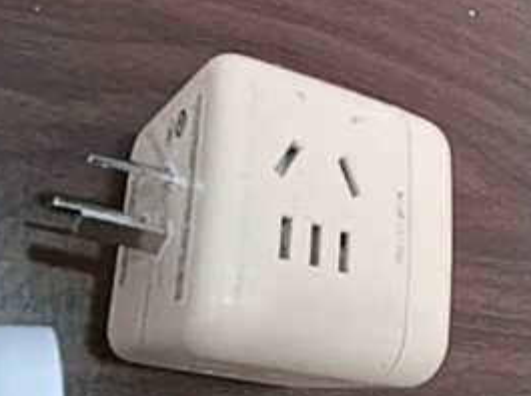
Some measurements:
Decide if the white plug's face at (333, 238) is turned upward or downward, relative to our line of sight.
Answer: up
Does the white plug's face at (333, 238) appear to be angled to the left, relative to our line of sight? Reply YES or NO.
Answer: NO
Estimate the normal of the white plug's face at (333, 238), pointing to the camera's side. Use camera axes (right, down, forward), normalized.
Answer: [0.47, -0.25, -0.85]
